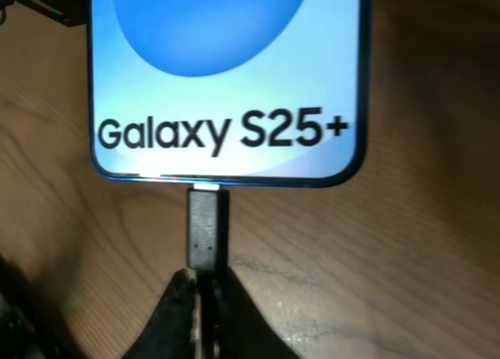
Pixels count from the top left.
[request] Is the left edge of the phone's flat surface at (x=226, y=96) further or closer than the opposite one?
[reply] further
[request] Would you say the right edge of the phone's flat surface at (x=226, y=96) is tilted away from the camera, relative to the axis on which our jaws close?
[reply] no
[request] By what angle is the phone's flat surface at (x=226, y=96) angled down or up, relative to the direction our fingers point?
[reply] 19 degrees up
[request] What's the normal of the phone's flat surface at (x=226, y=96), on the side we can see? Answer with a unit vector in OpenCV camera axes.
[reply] [-0.16, 0.09, -0.98]
